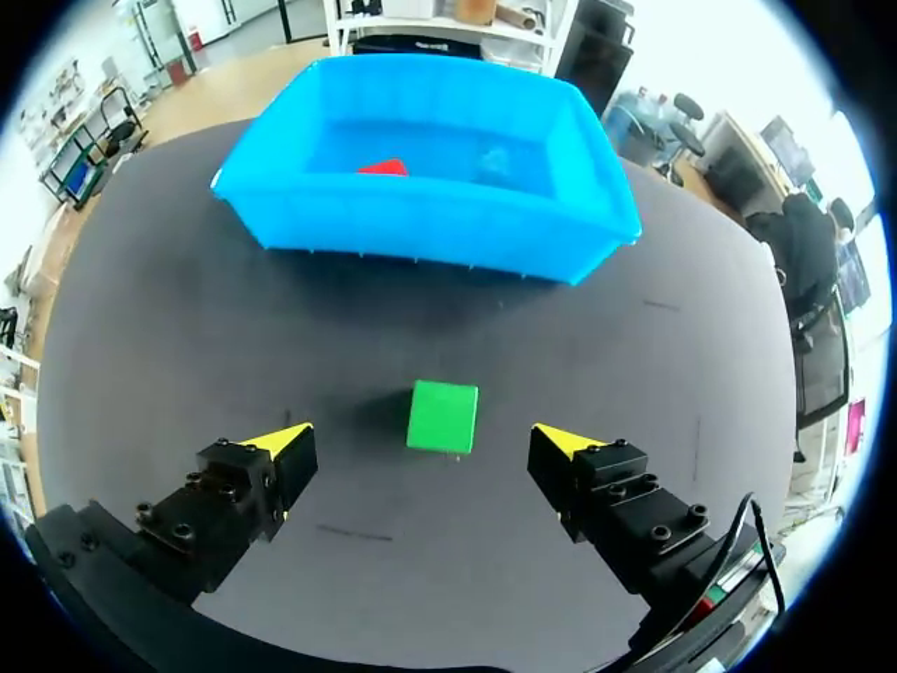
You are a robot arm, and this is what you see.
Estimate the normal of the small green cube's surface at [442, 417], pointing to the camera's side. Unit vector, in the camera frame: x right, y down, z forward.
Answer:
[0.13, -0.27, -0.96]
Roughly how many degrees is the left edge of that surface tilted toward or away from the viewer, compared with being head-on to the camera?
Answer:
toward by 6°
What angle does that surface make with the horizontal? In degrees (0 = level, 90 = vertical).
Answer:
1°
